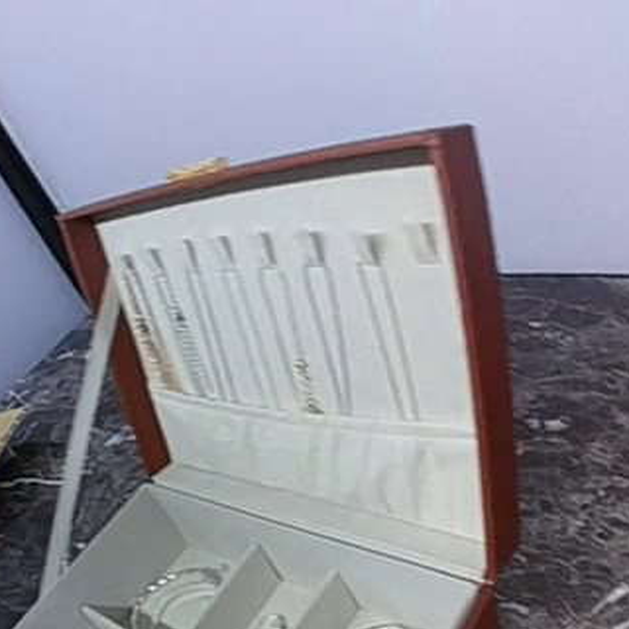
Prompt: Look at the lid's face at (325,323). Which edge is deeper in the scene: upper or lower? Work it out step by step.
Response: Normal (right, down, forward): x=-0.60, y=0.36, z=-0.71
Result: The lower edge.

